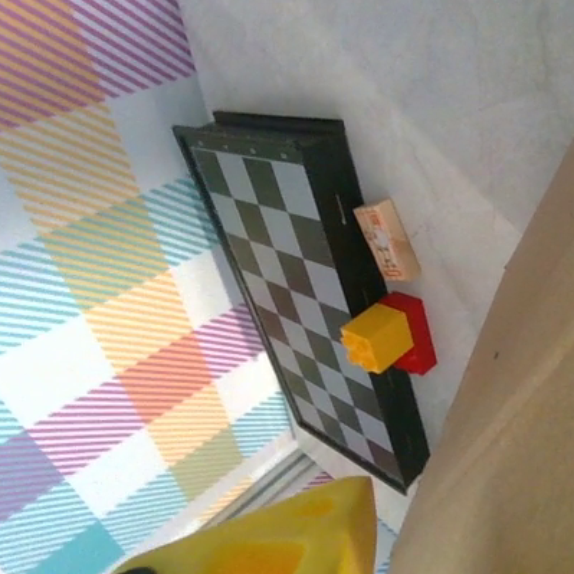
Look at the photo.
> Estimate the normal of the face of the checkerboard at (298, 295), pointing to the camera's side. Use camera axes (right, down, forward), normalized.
(-0.77, 0.49, -0.40)
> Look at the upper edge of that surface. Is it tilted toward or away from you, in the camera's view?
Toward.
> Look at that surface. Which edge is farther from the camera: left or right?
Left.
